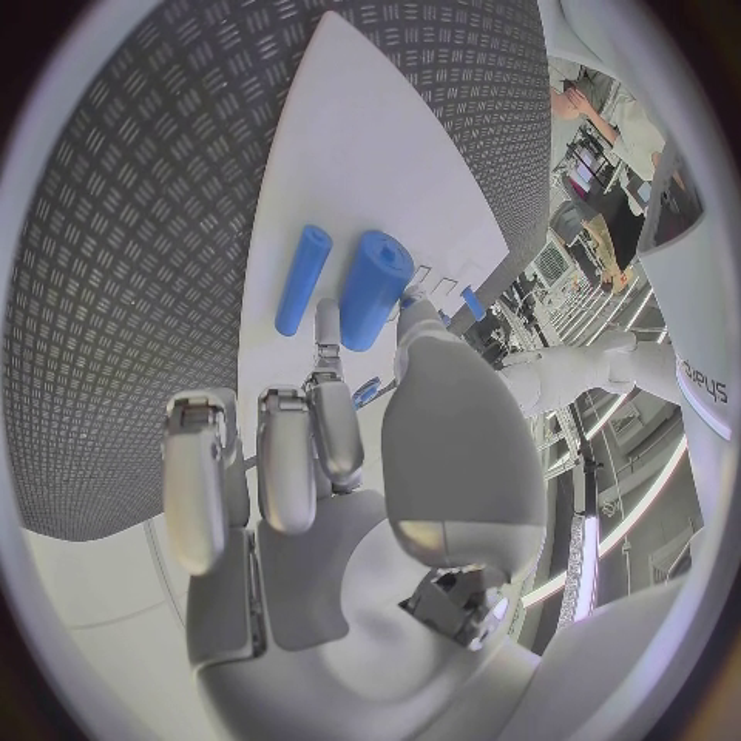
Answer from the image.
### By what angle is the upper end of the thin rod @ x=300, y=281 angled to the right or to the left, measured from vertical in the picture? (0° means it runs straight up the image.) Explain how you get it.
Ends: upper x=320, y=228; lower x=283, y=334
Result: 20 deg right

